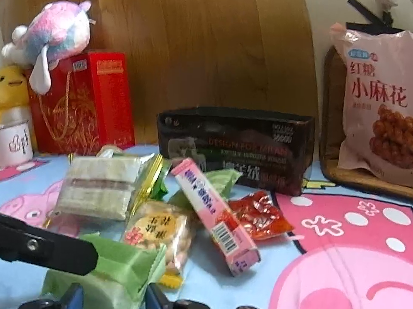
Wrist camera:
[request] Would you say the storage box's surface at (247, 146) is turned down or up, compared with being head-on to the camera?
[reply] down
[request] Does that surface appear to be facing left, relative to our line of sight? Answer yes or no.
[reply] yes
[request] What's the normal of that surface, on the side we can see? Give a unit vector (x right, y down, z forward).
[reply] [-0.27, 0.21, -0.94]
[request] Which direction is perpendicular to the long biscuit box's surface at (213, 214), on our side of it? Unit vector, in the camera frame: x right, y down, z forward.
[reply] [-0.41, -0.64, -0.65]
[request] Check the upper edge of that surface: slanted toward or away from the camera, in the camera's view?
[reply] away
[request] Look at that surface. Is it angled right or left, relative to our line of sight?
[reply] left
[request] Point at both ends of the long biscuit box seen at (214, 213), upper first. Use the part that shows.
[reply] (176, 159) and (249, 269)
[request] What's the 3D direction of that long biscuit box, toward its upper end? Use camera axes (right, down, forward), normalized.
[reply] [-0.44, -0.49, 0.75]
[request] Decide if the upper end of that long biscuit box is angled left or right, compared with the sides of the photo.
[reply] left
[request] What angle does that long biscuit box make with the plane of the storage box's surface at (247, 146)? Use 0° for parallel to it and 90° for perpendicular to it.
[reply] 44°
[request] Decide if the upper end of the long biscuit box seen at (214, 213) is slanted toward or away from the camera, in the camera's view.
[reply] away
